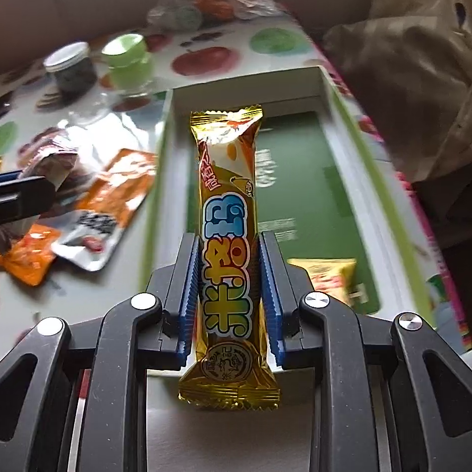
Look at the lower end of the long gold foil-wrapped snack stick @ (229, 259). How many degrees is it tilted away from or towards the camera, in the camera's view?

Towards by 16°.

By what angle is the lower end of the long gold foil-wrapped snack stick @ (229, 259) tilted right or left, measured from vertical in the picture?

Right by 2°.

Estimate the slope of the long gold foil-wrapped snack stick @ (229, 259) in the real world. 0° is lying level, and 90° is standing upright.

15°.

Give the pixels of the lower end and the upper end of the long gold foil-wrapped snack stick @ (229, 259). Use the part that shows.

(234, 409) and (223, 107)

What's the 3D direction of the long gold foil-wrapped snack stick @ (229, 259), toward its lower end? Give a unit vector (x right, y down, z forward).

[0.04, 0.96, -0.28]

